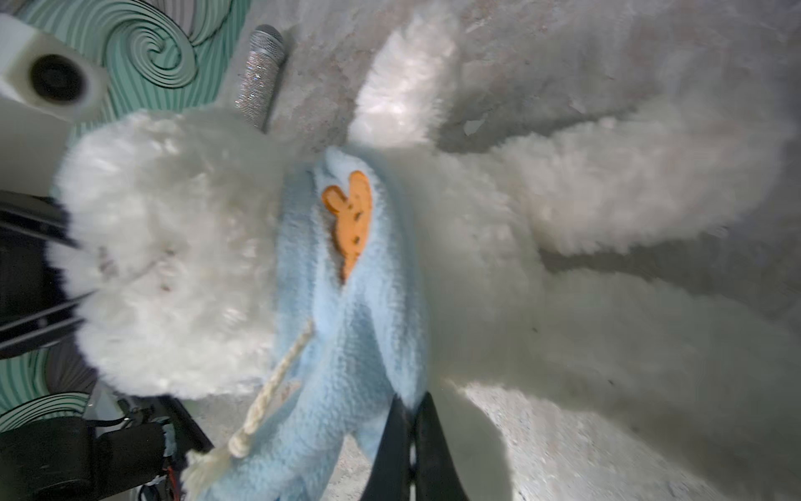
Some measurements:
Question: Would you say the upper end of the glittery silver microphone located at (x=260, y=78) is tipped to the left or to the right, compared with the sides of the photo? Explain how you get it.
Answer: Ends: upper (x=273, y=27); lower (x=248, y=124)
Result: to the right

